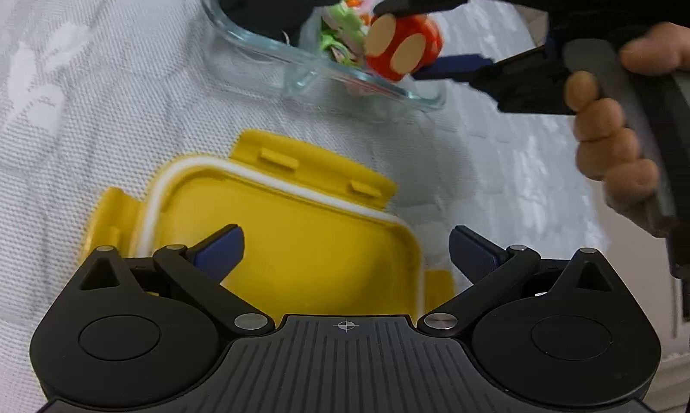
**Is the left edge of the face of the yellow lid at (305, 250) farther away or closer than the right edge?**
Closer

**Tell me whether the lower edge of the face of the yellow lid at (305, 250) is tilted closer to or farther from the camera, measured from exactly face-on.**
Closer to the camera

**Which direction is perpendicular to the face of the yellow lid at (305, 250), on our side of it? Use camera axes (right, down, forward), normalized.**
(0.57, -0.25, -0.78)

